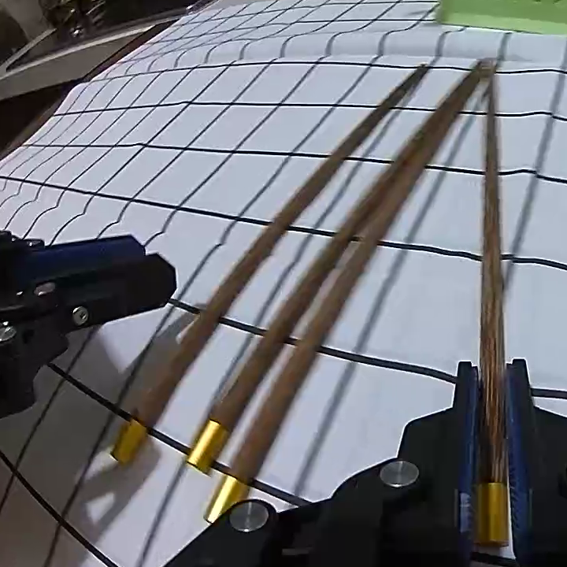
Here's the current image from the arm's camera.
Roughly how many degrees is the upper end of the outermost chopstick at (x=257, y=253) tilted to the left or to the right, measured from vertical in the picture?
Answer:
38 degrees to the right
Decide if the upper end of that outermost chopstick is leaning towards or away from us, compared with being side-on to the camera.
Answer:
away from us
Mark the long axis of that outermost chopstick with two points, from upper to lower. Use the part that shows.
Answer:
(x=426, y=65) and (x=118, y=461)
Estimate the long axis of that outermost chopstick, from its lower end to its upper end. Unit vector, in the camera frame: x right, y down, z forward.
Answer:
(0.54, -0.73, 0.42)
